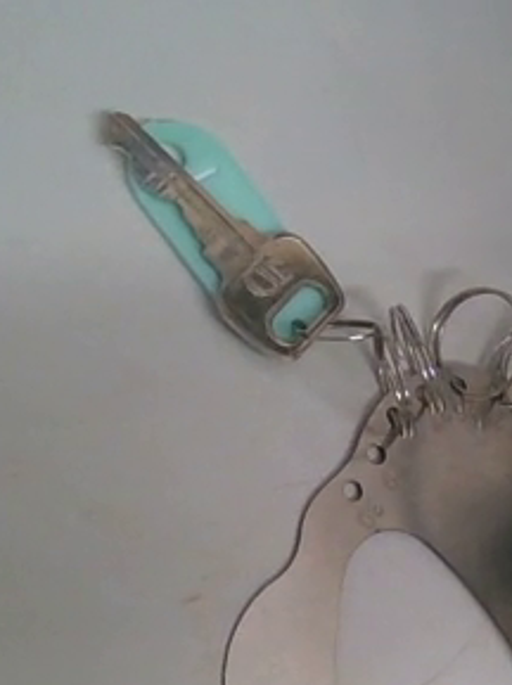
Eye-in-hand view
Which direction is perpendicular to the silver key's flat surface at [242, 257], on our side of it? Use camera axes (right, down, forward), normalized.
[0.39, -0.34, -0.85]
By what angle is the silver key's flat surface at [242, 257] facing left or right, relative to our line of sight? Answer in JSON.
{"direction": "right", "degrees": 25}
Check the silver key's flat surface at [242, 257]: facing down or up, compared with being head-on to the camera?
Up.
